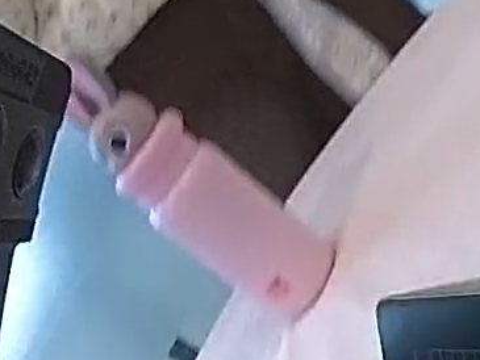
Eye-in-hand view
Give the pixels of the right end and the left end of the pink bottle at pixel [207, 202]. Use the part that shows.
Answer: [317, 296] and [102, 106]
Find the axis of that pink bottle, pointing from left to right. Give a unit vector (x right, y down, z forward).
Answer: [0.74, 0.63, 0.23]
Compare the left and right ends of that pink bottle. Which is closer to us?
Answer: left
